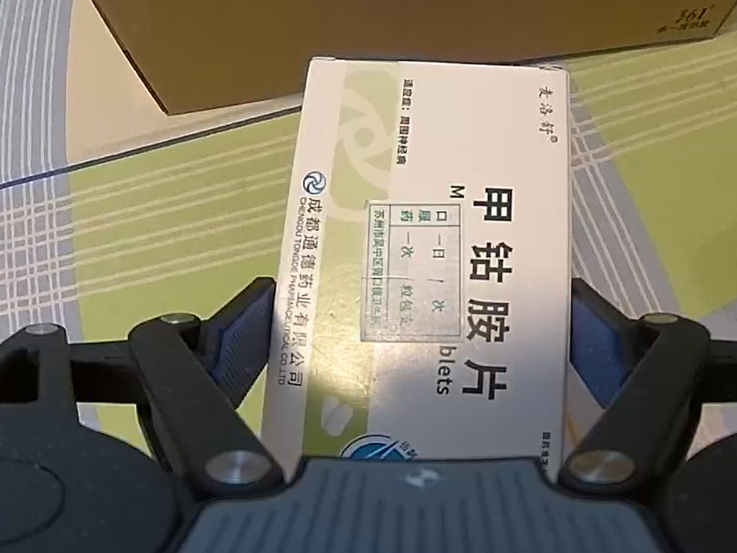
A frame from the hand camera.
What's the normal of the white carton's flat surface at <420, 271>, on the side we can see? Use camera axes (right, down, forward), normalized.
[-0.12, -0.16, -0.98]
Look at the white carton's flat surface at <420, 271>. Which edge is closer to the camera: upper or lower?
lower
